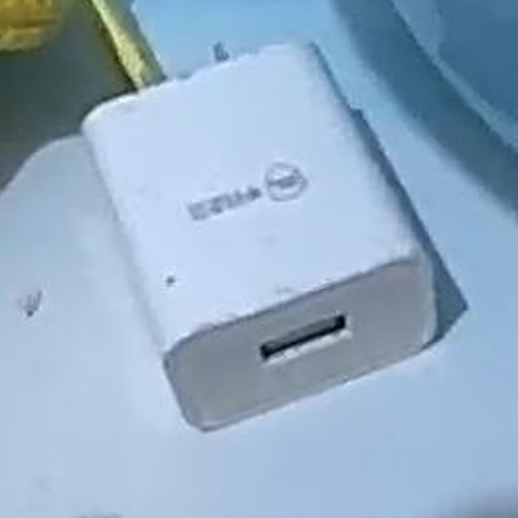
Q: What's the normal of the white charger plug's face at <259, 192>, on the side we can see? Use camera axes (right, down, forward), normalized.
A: x=-0.15, y=-0.57, z=-0.81
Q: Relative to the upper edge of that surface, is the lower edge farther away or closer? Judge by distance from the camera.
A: closer
